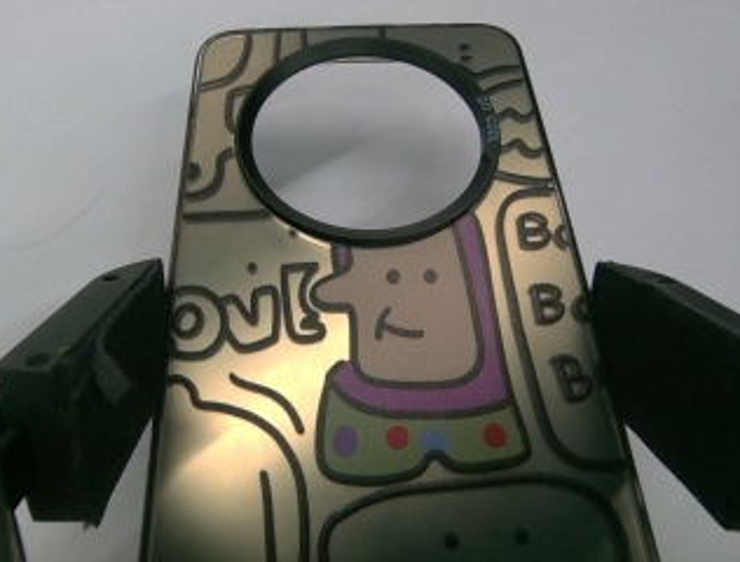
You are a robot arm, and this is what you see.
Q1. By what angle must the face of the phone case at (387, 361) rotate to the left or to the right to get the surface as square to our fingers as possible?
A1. Turn it 2° right

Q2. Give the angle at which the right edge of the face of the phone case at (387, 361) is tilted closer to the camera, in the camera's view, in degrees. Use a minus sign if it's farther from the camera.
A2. -6

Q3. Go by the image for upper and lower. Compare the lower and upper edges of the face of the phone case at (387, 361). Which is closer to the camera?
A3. Lower

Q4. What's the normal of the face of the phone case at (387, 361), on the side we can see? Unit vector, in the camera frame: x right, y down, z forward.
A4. (0.06, -0.41, -0.91)

